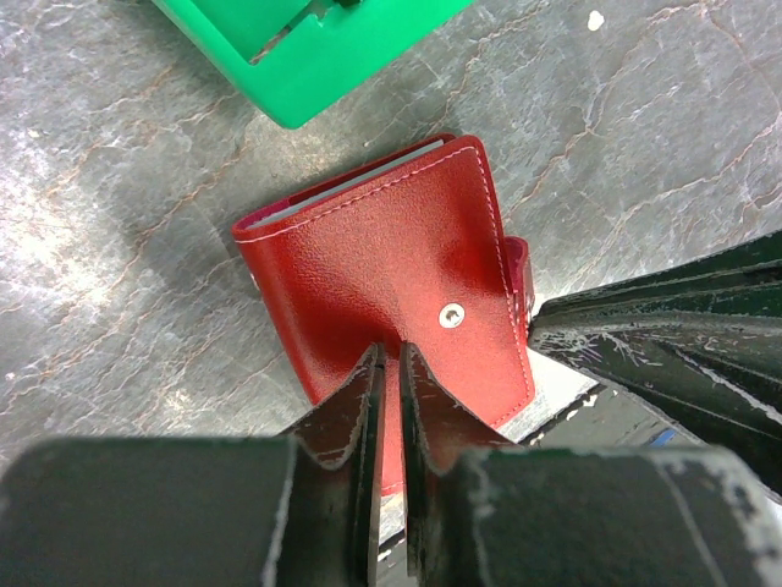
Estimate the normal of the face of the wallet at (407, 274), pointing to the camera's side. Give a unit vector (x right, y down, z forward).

x=0.38, y=0.32, z=-0.87

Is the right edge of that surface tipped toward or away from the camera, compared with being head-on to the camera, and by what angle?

away by 25 degrees

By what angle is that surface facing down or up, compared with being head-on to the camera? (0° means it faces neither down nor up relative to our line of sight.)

down by 18 degrees

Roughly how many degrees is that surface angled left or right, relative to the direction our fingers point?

right by 26 degrees

